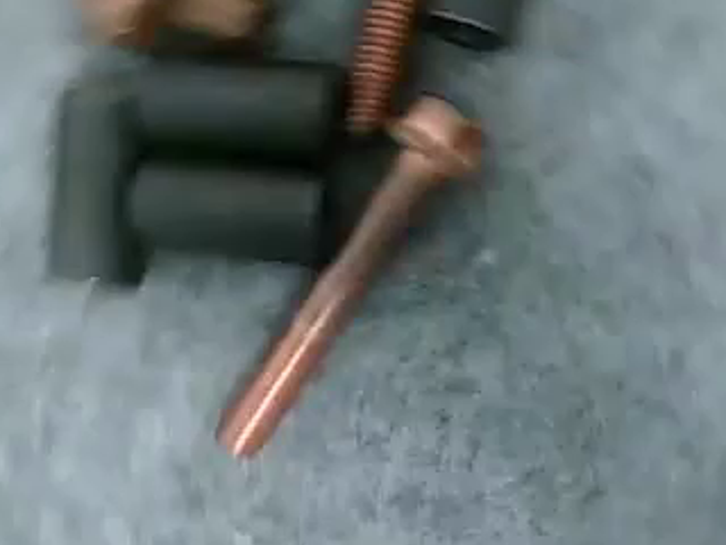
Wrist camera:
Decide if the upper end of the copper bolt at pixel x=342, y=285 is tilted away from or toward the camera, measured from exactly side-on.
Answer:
toward the camera
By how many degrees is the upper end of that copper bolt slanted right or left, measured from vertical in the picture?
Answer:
33° right
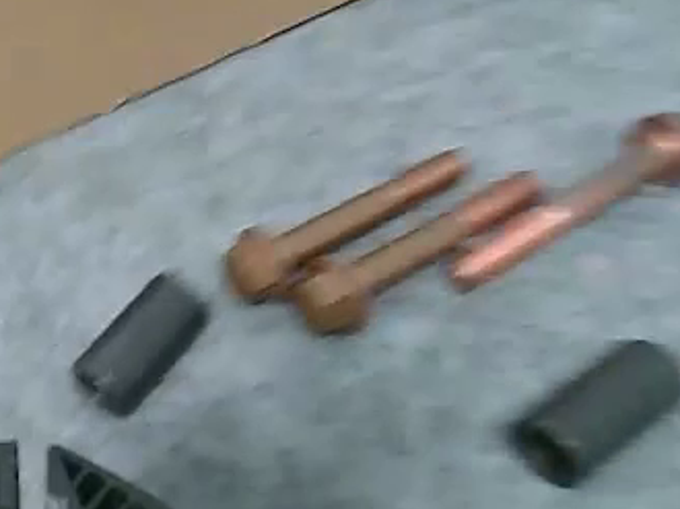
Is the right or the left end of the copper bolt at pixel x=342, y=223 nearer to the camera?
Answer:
the left end
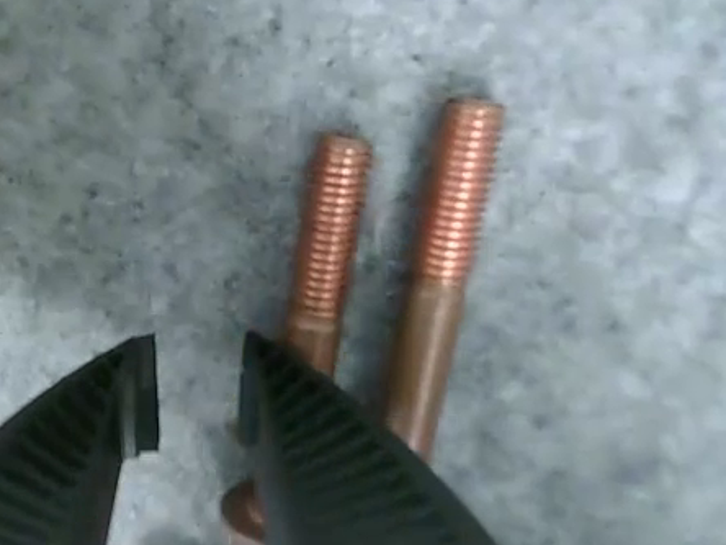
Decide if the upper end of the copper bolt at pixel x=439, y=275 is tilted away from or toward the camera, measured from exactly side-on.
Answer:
toward the camera
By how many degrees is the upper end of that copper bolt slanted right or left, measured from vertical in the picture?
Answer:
12° right
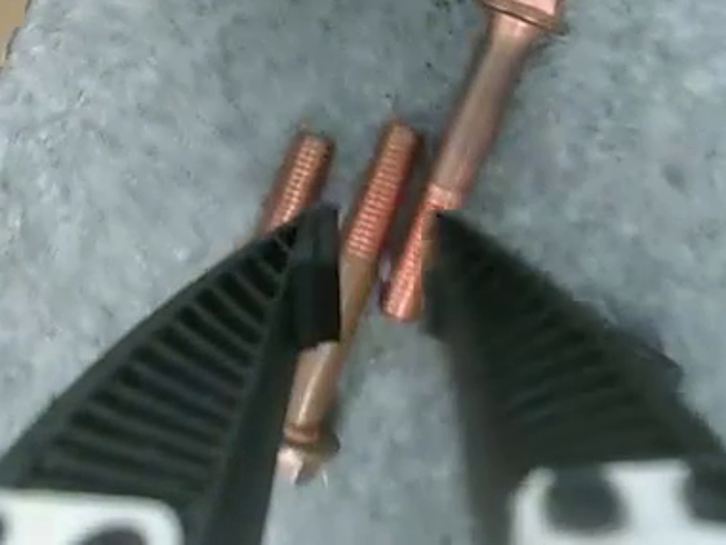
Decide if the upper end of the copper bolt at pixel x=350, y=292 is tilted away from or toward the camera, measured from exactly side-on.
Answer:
toward the camera
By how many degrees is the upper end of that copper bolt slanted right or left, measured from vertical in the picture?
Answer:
18° right
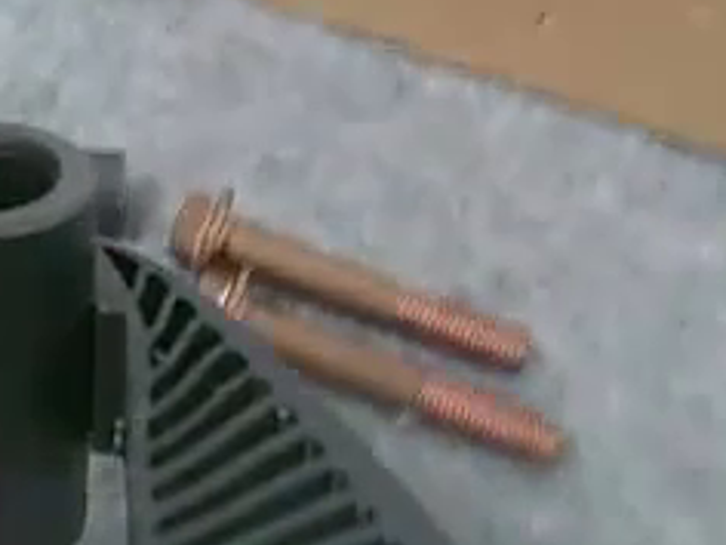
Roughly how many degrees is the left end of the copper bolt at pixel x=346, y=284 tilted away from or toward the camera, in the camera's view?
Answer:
7° toward the camera
